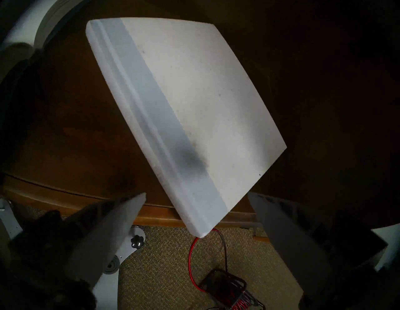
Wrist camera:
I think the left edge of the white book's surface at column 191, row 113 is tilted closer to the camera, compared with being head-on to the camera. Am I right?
yep

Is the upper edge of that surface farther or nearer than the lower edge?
farther

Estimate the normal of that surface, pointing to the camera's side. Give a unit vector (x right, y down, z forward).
(0.52, -0.24, -0.82)

